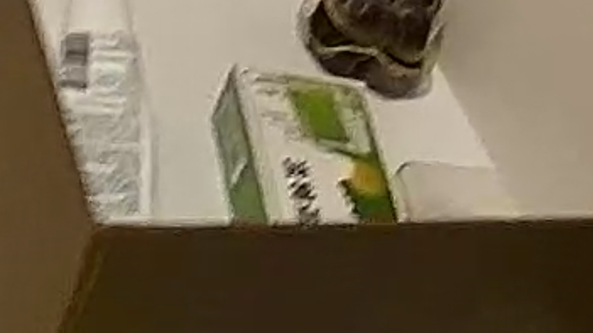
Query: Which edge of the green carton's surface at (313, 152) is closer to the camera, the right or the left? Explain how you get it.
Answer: Normal (right, down, forward): [0.36, -0.67, -0.65]
Result: Left.
